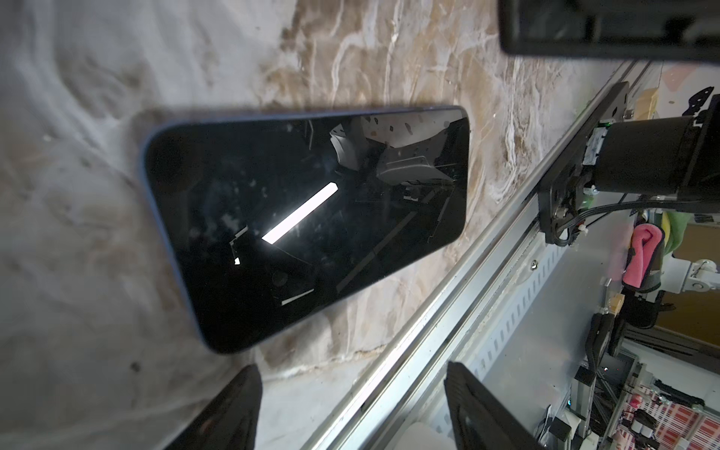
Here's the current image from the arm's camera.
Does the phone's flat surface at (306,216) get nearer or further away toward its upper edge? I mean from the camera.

nearer

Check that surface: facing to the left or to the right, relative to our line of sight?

right

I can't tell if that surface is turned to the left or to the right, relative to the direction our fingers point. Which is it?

right

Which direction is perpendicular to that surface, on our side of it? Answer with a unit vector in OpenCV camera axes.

x=0.58, y=0.18, z=-0.80

